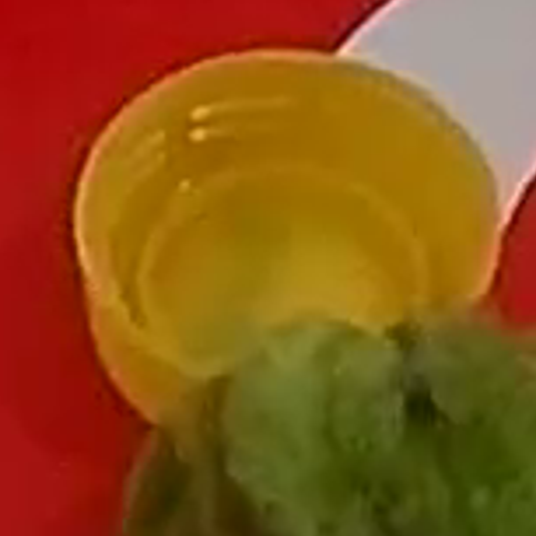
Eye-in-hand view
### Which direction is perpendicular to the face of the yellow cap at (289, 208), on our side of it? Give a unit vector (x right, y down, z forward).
[-0.07, -0.43, -0.90]

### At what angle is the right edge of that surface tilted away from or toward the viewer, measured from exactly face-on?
4 degrees toward

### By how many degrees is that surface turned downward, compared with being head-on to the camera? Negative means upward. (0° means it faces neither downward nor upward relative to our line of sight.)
-27

